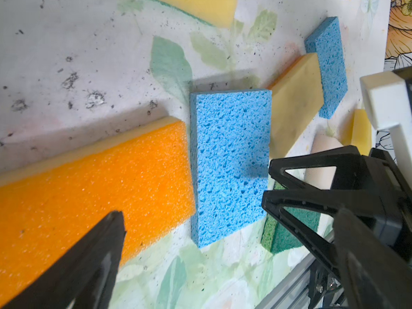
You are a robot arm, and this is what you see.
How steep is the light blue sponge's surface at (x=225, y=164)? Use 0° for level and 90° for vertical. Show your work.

Normal (right, down, forward): x=0.46, y=0.34, z=-0.82
Up: x=0.63, y=0.27, z=-0.73
Result: 12°

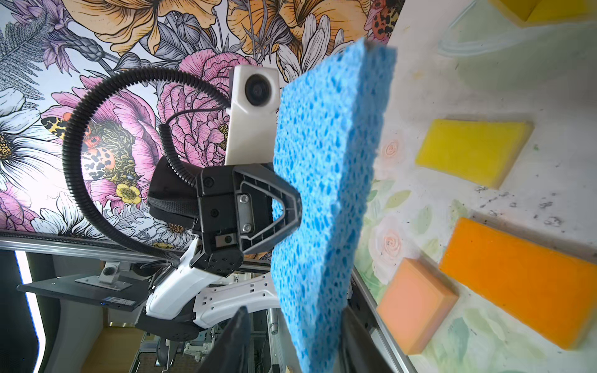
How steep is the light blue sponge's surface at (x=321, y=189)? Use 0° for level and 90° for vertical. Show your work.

Normal (right, down, forward): x=-0.91, y=-0.05, z=-0.41
Up: x=-0.91, y=-0.22, z=-0.35
Result: 10°

